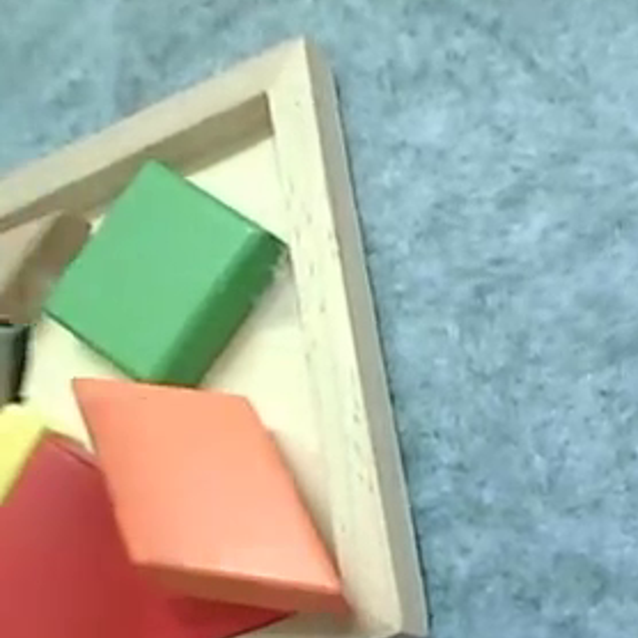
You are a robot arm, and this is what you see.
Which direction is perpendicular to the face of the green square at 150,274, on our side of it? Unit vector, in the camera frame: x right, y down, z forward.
[-0.58, -0.37, -0.73]
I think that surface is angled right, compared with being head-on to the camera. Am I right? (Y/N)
N
